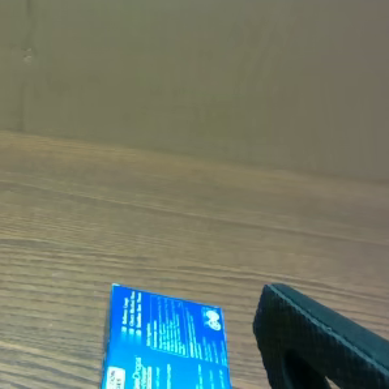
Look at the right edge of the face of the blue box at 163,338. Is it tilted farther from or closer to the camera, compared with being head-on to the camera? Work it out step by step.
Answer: Normal (right, down, forward): x=0.25, y=-0.87, z=-0.43
Result: Farther
